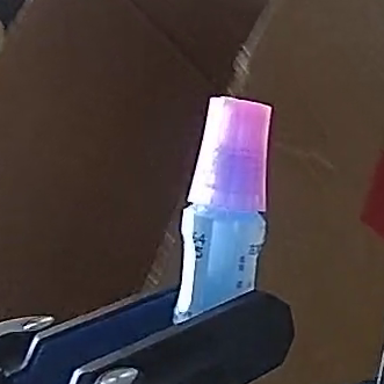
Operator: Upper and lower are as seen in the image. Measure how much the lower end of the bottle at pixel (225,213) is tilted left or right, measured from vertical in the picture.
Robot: 8 degrees left
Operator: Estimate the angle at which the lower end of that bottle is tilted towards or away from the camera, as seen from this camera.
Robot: 4 degrees towards
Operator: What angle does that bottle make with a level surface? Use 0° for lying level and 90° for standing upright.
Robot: 16 degrees
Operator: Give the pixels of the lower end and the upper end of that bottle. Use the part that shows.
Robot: (210,327) and (243,99)
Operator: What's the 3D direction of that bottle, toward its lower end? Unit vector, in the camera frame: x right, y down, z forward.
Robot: (-0.17, 0.98, -0.09)
